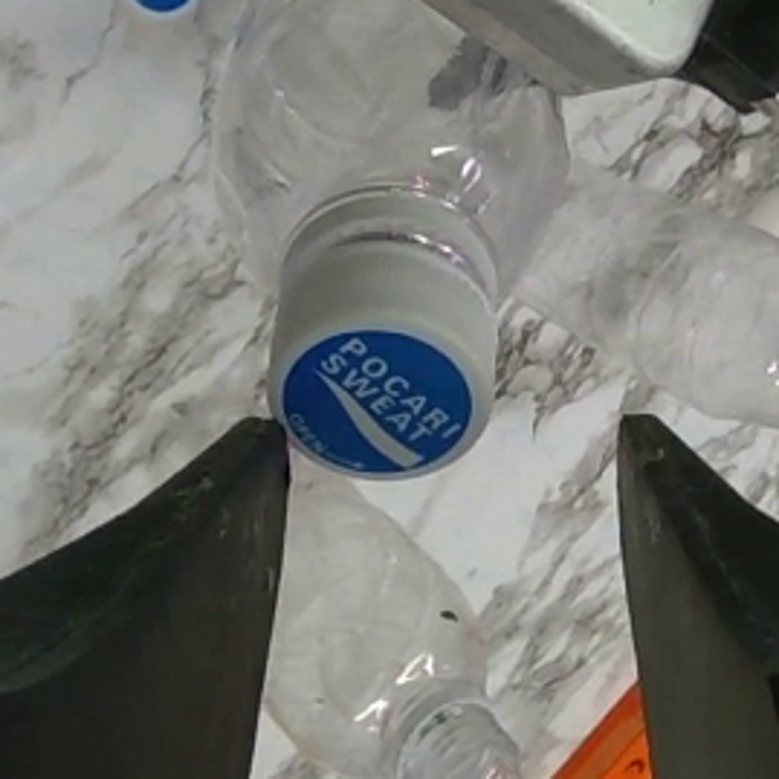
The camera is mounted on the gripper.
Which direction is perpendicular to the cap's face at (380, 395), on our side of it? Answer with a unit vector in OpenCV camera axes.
x=0.01, y=0.58, z=-0.81
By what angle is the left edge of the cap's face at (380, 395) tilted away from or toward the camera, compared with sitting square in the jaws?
toward by 5°
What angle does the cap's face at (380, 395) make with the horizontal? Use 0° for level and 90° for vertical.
29°
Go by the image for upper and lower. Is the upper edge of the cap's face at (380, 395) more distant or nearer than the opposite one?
nearer
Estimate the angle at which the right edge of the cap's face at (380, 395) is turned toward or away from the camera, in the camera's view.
away by 1°
